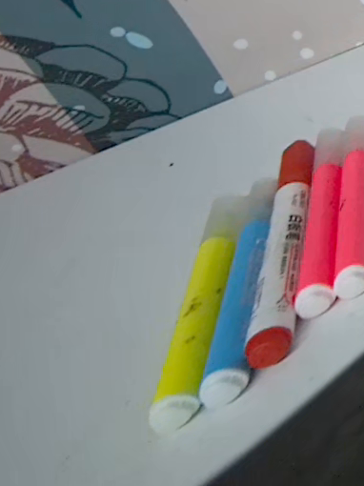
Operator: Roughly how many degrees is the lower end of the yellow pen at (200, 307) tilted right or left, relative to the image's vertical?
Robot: 16° left
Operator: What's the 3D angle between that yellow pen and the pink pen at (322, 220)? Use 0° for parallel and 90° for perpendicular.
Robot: 0°
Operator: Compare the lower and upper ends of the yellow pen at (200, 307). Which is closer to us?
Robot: Lower
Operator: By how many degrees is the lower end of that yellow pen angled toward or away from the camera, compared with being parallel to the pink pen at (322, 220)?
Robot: 0°
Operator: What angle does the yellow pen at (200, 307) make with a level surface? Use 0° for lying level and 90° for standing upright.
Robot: 0°
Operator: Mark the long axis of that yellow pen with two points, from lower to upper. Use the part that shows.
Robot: (165, 432) and (230, 197)
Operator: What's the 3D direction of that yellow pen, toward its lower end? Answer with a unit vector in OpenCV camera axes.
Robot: [-0.09, 0.60, -0.79]
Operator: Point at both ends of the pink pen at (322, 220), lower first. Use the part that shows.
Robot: (311, 318) and (332, 129)
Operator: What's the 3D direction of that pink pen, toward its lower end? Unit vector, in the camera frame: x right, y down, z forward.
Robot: [-0.09, 0.60, -0.80]
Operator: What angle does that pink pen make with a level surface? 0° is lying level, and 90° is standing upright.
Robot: 0°
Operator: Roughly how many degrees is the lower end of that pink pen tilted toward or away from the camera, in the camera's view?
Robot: 54° toward
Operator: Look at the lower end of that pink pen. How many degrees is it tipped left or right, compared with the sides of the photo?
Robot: 6° left
